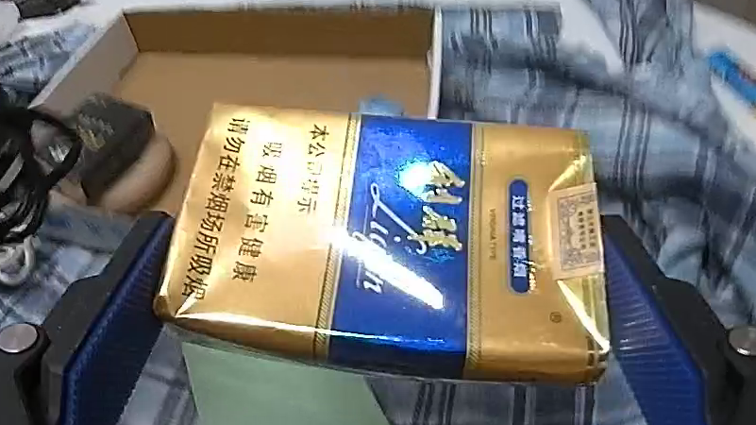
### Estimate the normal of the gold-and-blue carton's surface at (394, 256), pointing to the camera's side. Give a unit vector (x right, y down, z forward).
x=-0.01, y=-0.50, z=-0.87

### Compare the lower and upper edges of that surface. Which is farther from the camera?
Upper.

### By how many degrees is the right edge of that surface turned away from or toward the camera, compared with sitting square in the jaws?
Toward by 1°.

